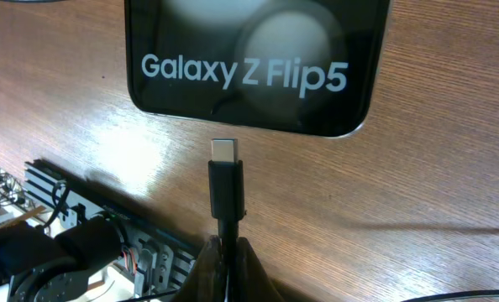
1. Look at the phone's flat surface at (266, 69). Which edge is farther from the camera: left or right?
the left edge
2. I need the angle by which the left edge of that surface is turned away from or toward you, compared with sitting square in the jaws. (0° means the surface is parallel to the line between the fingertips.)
away from me by 21°
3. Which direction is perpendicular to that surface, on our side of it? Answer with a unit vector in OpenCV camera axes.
x=-0.31, y=0.20, z=-0.93
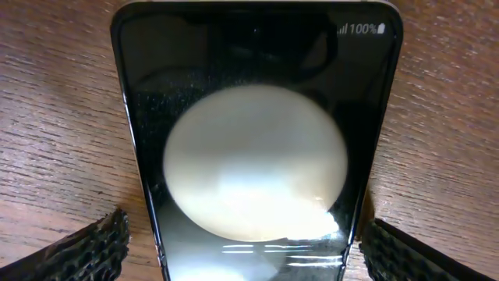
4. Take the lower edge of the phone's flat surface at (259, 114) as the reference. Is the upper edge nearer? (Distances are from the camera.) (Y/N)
Y
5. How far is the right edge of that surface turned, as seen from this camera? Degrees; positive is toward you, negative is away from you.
-3
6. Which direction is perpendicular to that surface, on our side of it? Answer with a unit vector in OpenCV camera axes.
x=0.01, y=0.38, z=-0.93
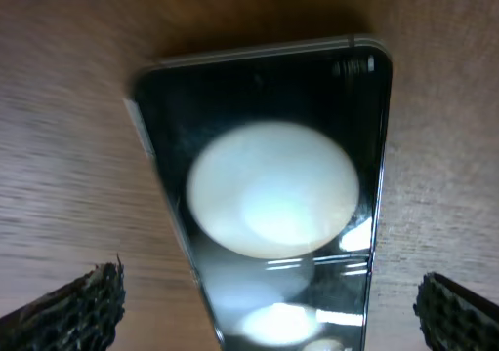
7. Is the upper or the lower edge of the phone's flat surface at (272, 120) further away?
the lower edge
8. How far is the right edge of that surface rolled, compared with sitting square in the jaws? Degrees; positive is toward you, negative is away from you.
-2
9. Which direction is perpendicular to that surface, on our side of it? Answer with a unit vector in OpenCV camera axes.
x=-0.05, y=0.54, z=-0.84
